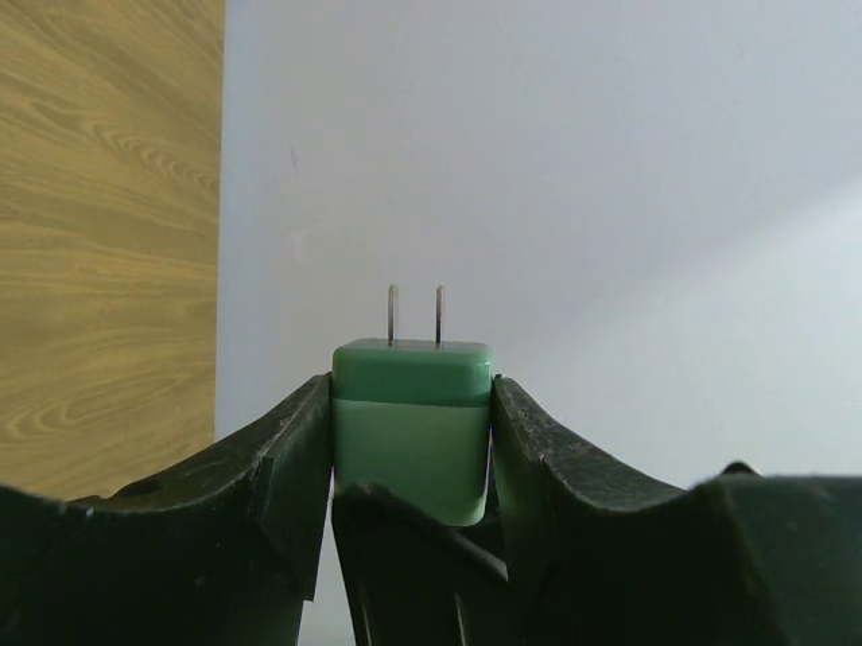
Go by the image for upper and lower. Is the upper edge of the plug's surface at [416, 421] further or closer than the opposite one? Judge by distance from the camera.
closer
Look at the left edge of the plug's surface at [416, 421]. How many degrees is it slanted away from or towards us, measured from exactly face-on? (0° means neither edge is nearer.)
6° away from us
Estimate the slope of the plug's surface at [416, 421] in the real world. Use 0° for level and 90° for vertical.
88°
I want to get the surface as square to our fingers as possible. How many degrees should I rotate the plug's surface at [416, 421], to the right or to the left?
turn it 5° to the right
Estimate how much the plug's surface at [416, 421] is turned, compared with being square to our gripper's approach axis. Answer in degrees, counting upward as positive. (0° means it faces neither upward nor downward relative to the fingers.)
43
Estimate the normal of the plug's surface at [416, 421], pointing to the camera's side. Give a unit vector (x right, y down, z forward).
x=-0.07, y=0.12, z=-0.99
